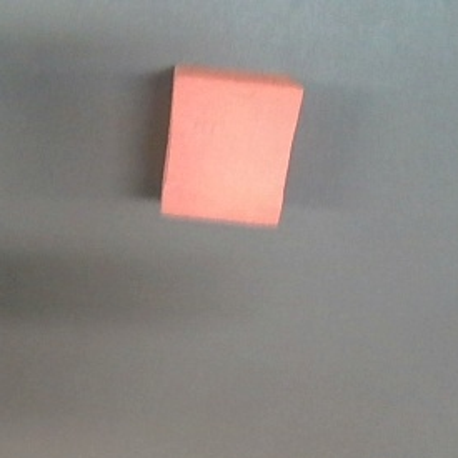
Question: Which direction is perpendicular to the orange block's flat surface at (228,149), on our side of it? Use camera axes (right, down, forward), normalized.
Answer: (0.06, 0.27, -0.96)

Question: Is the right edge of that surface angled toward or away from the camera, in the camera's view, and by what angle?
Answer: 3 deg away

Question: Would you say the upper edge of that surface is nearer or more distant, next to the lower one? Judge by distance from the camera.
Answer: Nearer

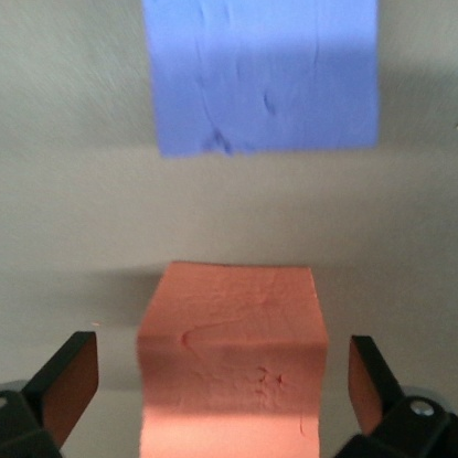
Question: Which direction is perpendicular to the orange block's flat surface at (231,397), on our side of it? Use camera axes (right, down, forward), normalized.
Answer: (-0.04, 0.30, -0.95)

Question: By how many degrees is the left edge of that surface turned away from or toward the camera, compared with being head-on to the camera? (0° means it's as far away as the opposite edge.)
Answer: 2 deg away

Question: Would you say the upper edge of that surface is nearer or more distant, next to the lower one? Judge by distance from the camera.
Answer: Nearer

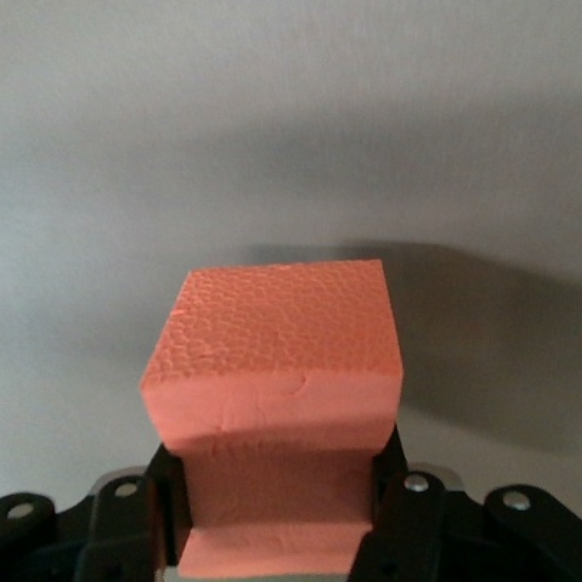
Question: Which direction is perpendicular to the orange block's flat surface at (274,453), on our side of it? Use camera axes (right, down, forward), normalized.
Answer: (-0.01, 0.49, -0.87)

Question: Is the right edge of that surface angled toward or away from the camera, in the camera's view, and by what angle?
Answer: 2 deg toward

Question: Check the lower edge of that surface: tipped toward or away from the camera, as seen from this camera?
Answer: Away

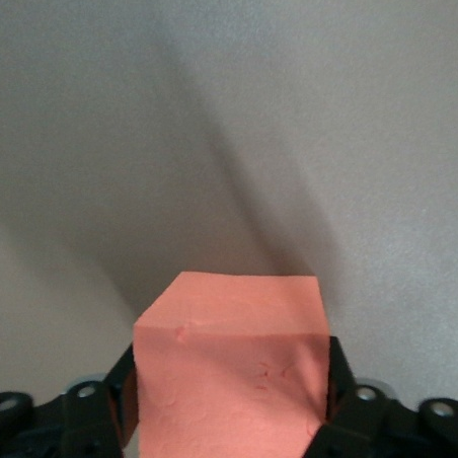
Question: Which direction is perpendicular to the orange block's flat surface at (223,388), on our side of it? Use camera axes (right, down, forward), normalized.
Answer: (-0.11, 0.12, -0.99)

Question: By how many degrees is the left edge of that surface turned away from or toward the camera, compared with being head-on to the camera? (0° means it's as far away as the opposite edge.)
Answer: 7 deg away

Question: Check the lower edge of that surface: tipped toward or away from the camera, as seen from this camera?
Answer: Away

